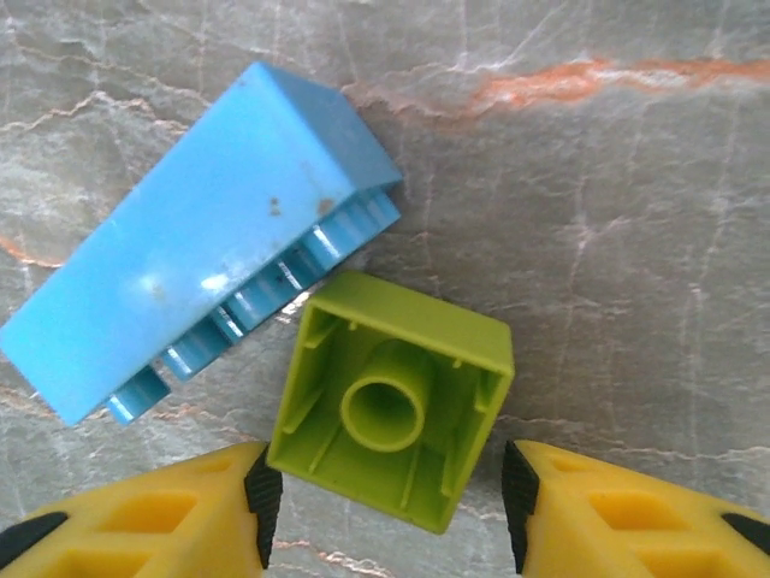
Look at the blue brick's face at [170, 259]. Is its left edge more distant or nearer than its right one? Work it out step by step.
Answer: Normal (right, down, forward): (-0.20, 0.25, -0.95)
Result: more distant
